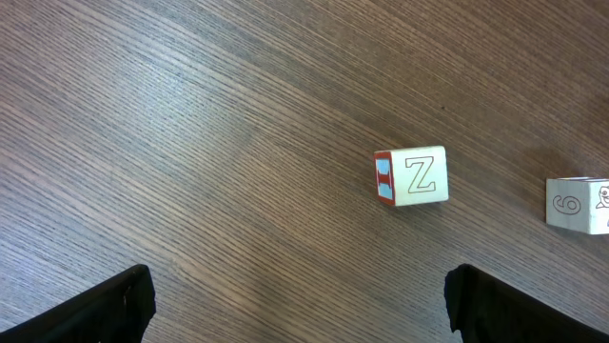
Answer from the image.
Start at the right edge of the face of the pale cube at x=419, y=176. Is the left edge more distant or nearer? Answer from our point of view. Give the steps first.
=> Normal (right, down, forward): [0.07, 0.06, -1.00]
Result: nearer
